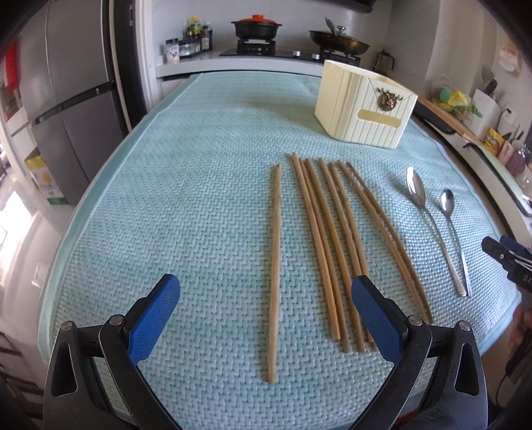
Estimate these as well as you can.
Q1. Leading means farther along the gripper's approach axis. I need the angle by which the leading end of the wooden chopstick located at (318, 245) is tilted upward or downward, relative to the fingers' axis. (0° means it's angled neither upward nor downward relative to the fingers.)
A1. Upward by 36°.

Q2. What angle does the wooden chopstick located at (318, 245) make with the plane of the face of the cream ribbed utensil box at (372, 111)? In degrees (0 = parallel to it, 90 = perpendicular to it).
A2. 88°.

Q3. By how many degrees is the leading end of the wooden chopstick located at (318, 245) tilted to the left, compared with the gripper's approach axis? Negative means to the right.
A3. 4

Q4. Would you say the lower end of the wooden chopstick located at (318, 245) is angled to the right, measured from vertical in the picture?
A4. Yes.

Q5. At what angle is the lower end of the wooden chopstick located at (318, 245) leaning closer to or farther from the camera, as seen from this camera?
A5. Closer to the camera by 37°.

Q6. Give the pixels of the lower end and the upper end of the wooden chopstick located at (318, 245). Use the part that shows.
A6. (337, 339) and (293, 152)

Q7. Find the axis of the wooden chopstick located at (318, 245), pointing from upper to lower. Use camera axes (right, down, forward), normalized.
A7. (0.07, 0.77, -0.64)

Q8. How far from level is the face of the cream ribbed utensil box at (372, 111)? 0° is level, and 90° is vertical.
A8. 89°.

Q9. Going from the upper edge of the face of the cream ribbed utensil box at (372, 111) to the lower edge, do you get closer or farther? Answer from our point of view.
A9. Farther.

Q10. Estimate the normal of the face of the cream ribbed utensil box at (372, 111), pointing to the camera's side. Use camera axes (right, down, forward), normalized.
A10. (0.07, 0.78, -0.62)

